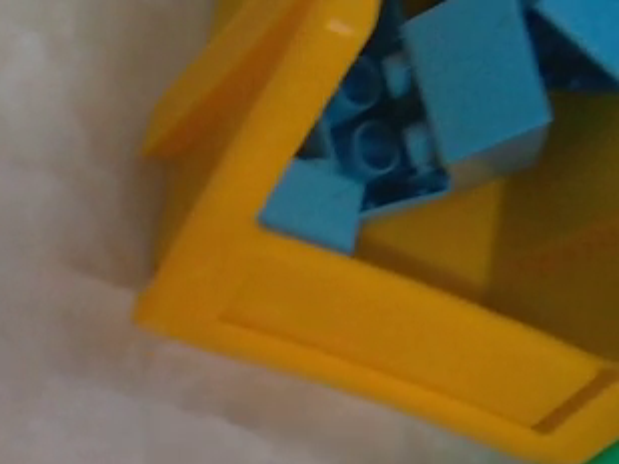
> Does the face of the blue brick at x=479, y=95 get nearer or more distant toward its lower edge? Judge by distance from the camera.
Nearer.
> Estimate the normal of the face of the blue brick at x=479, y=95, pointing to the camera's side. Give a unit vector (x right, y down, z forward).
x=-0.03, y=-0.18, z=-0.98
